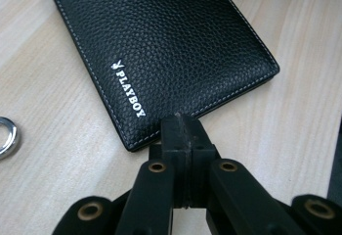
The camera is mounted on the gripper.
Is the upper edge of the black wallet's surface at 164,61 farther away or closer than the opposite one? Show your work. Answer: Normal (right, down, forward): x=0.13, y=-0.28, z=-0.95
Result: farther away
